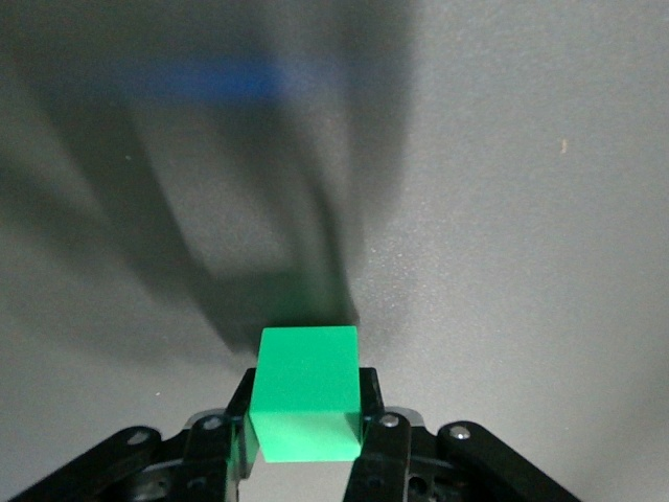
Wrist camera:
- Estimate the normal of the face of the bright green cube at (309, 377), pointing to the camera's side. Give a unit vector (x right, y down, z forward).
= (-0.01, -0.76, -0.65)
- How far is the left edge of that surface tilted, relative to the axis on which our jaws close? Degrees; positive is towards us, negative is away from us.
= 1
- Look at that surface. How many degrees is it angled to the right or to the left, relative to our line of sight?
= to the left by 3°
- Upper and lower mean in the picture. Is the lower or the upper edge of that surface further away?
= the upper edge
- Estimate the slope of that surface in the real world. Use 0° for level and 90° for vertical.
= 89°
